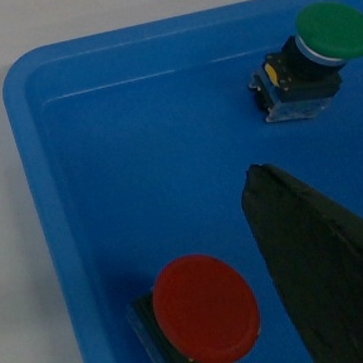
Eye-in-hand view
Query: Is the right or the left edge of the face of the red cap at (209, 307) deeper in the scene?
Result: right
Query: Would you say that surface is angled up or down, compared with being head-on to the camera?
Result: up
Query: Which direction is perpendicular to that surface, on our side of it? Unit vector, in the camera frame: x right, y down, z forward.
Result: [0.23, -0.43, -0.87]
